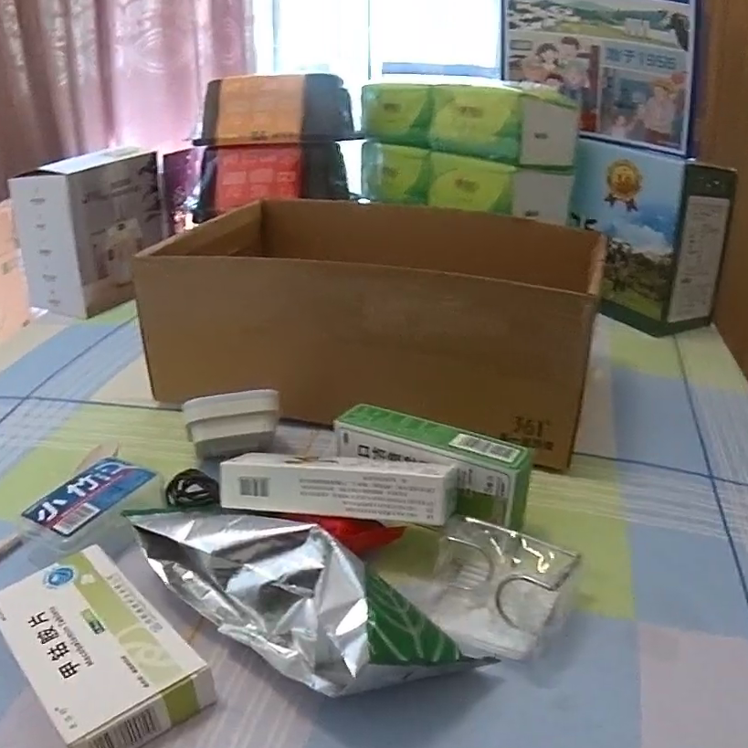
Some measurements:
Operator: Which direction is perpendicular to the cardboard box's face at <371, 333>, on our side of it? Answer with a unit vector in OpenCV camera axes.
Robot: (-0.32, 0.43, -0.85)
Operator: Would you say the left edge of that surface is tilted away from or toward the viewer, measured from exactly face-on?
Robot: away from the viewer
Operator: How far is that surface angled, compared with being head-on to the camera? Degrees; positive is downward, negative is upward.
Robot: 23
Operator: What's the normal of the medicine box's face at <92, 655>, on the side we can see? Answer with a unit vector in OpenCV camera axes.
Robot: (0.02, -0.92, -0.39)
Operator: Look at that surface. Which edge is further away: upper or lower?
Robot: the upper edge
